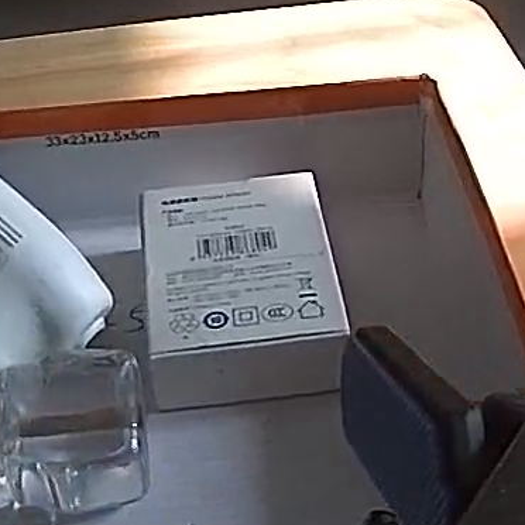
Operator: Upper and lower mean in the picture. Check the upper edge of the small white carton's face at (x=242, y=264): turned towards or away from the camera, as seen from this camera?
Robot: away
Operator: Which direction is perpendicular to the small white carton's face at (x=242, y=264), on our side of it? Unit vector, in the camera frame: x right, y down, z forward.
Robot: x=-0.05, y=-0.73, z=-0.68
